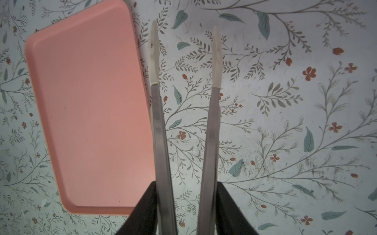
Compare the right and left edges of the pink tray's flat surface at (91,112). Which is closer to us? right
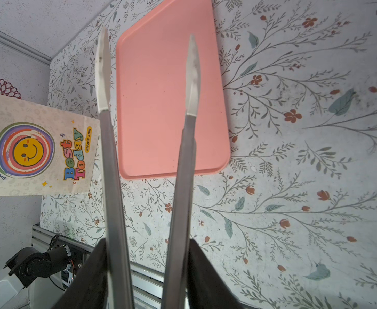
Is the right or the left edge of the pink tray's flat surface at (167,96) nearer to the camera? right
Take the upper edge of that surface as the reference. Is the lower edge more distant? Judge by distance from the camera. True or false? false
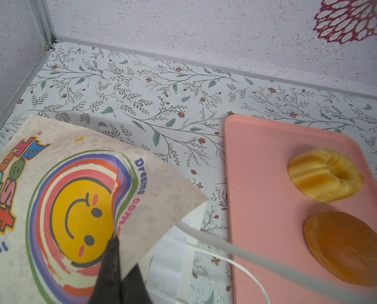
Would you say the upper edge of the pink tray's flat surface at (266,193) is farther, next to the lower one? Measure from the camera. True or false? true
